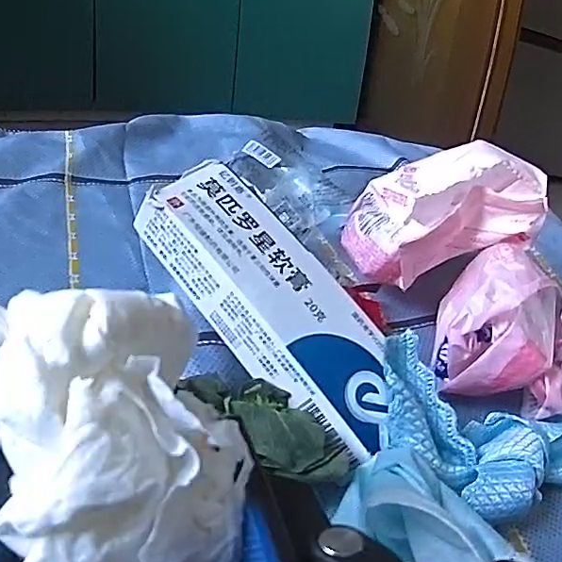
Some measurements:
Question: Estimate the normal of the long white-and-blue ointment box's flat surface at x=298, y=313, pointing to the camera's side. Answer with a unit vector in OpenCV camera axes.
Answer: x=0.41, y=-0.48, z=-0.78

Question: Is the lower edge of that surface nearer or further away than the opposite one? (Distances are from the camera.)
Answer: nearer

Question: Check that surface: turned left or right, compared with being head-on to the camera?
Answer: right

